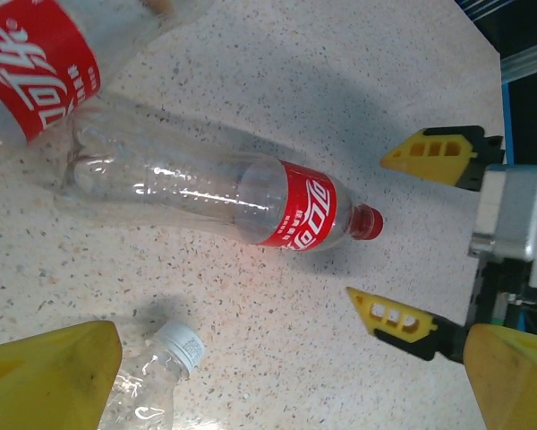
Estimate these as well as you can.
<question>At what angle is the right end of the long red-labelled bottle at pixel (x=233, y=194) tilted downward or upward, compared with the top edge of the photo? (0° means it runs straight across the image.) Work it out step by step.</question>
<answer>Ends: right (x=382, y=225); left (x=63, y=160)
Result: 12 deg down</answer>
